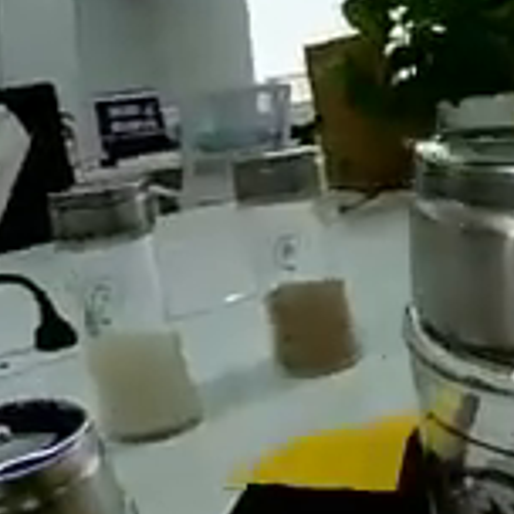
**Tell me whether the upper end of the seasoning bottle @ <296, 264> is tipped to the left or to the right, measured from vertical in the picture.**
to the left

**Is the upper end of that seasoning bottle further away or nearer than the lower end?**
nearer

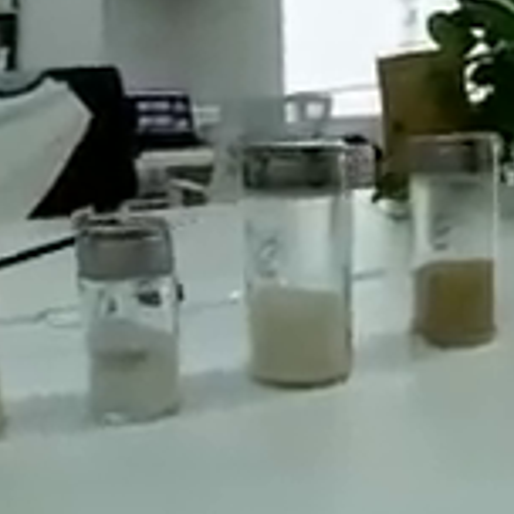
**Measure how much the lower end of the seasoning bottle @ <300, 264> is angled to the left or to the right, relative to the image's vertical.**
to the left by 1°

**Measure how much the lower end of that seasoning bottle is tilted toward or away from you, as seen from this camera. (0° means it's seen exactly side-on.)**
away from me by 13°

